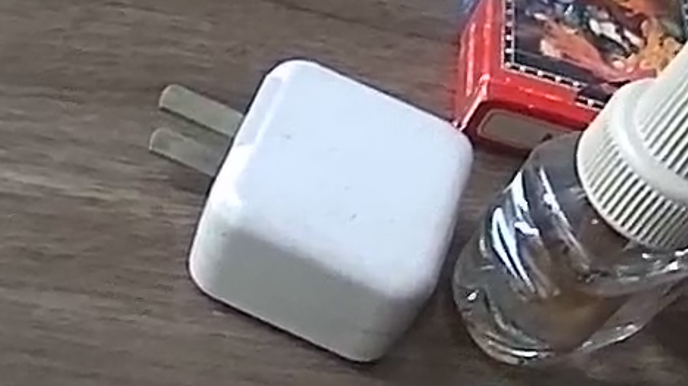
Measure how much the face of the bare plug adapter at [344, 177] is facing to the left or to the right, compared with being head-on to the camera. Right by 19°.
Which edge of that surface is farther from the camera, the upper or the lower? Upper.
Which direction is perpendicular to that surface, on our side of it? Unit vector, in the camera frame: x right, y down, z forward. [0.27, -0.53, -0.80]
